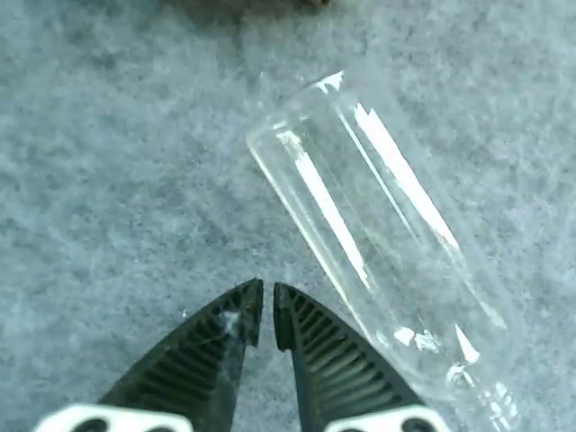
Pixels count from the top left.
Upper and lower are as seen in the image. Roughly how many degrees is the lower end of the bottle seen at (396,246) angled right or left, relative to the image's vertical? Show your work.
Ends: lower (510,430); upper (300,92)
Result: Right by 32 degrees.
